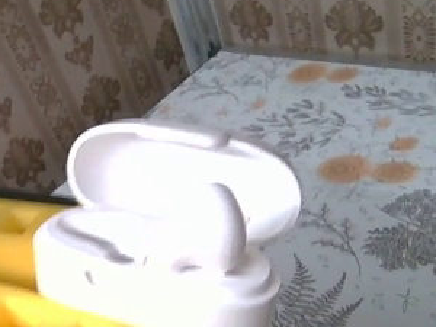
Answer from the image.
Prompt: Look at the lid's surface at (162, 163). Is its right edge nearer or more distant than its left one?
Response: nearer

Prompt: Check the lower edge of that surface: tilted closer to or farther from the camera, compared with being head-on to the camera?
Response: farther from the camera

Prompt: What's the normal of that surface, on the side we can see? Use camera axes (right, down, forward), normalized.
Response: [-0.25, 0.32, -0.91]

